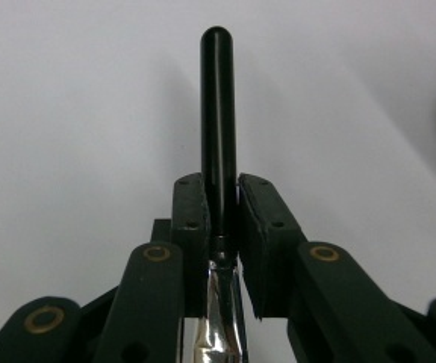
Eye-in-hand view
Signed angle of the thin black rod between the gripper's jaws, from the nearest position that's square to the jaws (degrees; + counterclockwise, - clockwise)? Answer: 2
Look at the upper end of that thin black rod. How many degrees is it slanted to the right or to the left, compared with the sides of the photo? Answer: 2° to the left.
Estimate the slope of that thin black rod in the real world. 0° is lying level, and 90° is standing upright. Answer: 10°.
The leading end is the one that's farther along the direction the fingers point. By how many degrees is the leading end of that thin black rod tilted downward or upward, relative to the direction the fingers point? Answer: 70° upward.
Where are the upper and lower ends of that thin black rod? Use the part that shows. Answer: (x=215, y=27) and (x=222, y=239)
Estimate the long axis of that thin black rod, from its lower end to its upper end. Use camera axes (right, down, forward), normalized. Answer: [-0.03, -1.00, 0.04]
